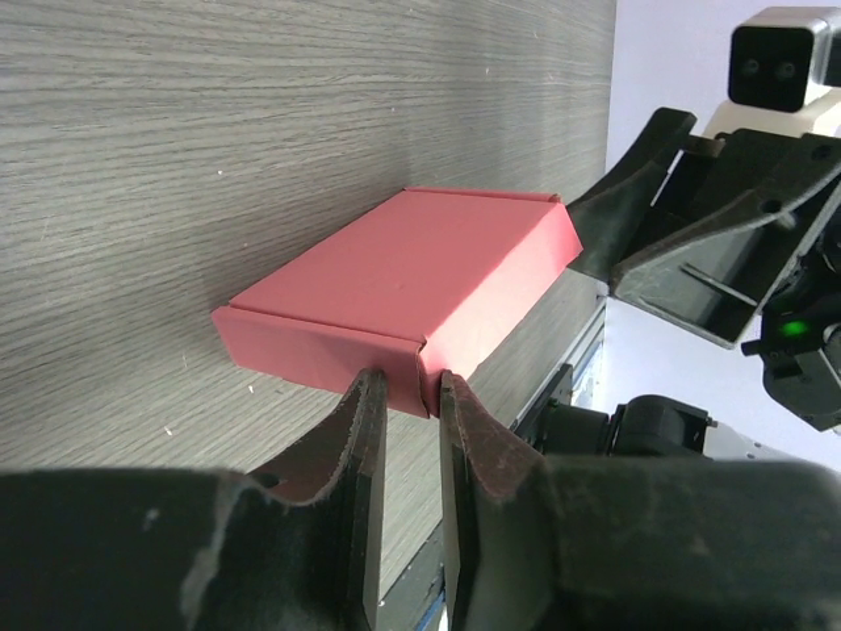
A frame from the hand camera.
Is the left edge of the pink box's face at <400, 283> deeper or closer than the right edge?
deeper

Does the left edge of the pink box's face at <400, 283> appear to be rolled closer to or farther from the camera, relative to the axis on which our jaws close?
farther from the camera

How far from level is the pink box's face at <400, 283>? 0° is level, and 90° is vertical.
89 degrees

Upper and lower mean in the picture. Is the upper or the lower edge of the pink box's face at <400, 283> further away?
the upper edge

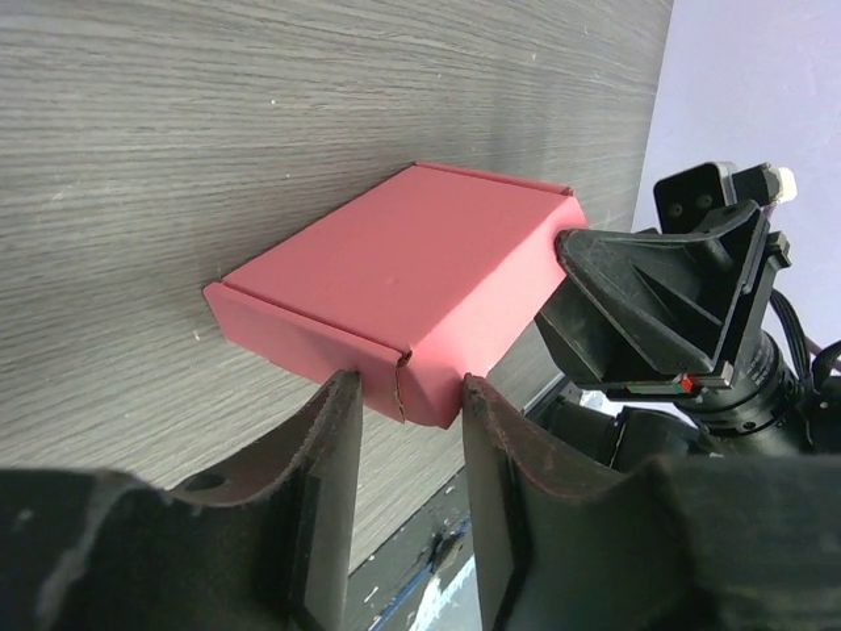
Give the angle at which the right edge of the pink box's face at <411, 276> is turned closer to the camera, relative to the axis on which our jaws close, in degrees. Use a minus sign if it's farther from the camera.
5

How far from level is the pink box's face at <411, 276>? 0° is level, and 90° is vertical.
87 degrees

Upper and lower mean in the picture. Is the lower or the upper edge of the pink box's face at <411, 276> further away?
the upper edge

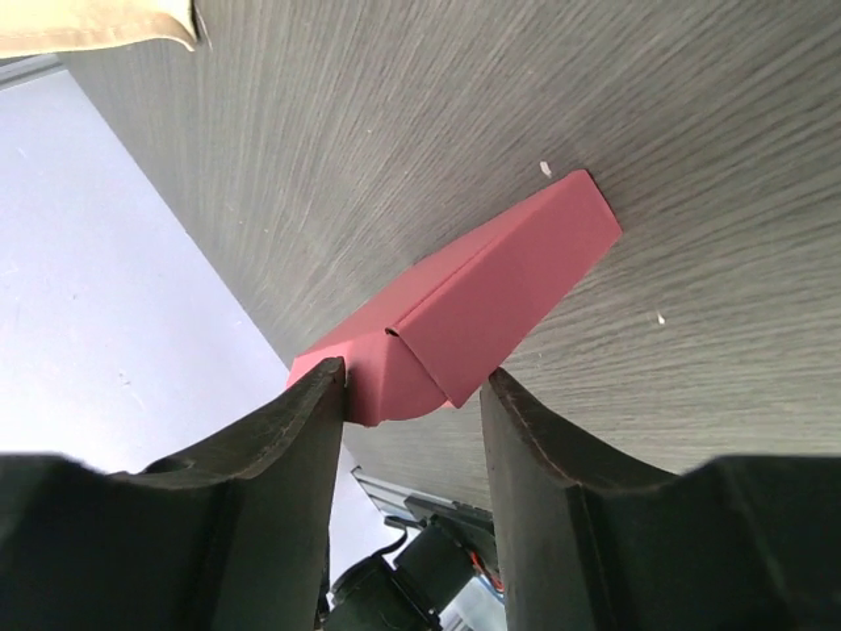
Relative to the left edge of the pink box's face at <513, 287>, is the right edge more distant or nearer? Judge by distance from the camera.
more distant

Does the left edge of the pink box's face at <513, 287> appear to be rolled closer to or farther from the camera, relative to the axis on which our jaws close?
closer to the camera

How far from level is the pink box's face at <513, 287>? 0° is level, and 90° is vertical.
87 degrees

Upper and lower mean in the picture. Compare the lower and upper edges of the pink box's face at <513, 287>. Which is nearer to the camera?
the lower edge

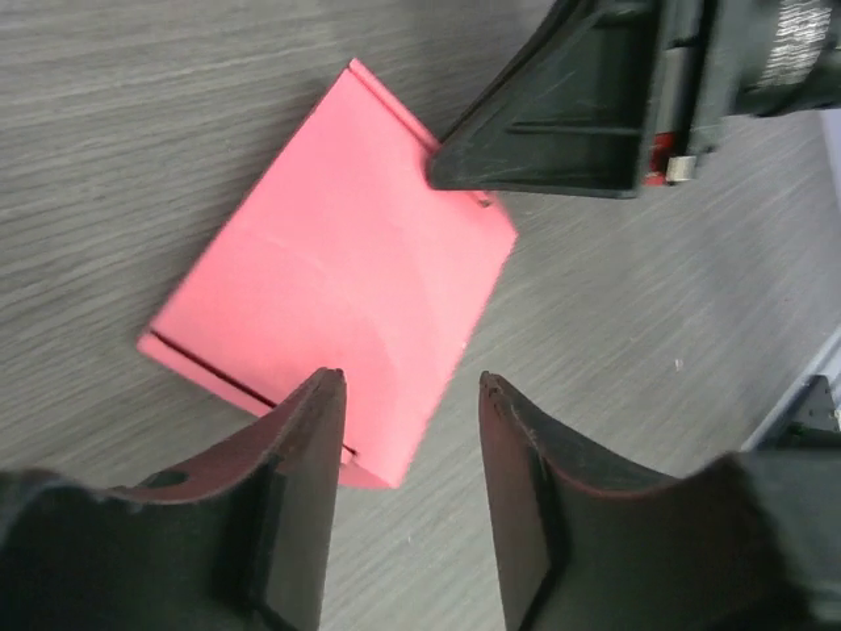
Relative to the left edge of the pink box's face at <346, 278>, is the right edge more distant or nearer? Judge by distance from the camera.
more distant

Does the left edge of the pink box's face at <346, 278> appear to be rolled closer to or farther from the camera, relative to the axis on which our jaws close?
closer to the camera

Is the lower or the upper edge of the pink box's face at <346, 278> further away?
the upper edge

